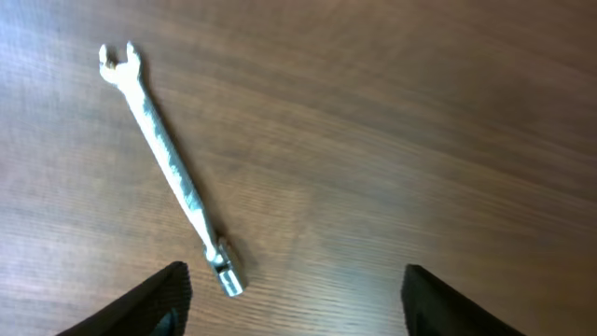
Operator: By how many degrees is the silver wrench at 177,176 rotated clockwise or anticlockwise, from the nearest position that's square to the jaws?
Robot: 24° anticlockwise
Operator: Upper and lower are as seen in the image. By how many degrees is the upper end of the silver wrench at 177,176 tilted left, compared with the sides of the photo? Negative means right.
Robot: 27
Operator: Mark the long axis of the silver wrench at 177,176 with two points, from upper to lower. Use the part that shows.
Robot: 108,43 and 239,294
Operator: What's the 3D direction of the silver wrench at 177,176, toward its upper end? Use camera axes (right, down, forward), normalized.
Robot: x=-0.39, y=-0.90, z=-0.19
